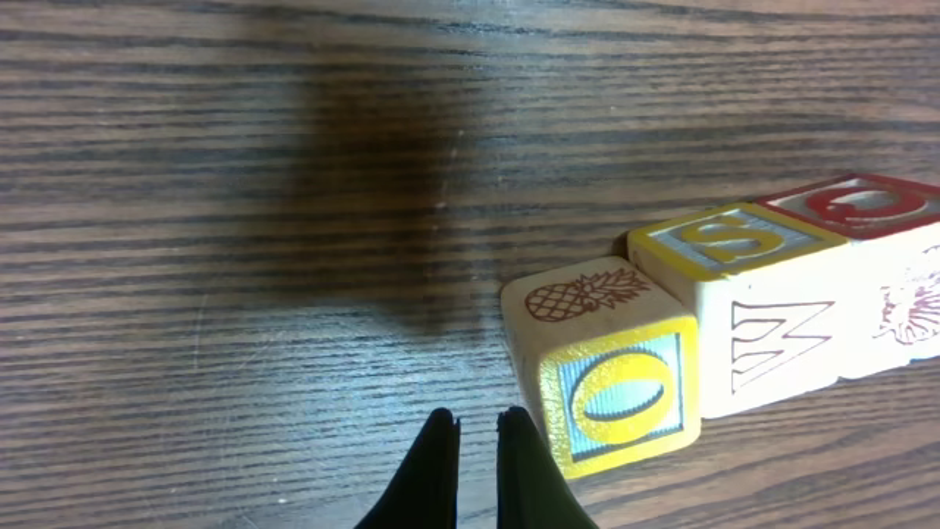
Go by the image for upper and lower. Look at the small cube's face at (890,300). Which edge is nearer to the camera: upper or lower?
upper

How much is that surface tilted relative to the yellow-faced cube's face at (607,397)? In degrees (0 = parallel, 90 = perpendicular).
4 degrees

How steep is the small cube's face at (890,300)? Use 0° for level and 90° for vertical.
4 degrees

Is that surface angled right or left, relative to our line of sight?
right

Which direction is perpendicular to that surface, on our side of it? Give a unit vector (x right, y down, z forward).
[0.14, 0.29, -0.95]

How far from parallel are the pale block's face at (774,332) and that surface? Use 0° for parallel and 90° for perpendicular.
2 degrees

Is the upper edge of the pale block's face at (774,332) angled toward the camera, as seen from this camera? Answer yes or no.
yes

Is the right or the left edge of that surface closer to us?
left

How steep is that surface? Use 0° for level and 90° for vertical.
5 degrees

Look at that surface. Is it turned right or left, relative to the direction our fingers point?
right

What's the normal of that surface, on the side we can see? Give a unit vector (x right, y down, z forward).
[0.15, 0.27, -0.95]

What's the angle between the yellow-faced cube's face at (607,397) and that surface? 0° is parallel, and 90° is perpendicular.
3 degrees

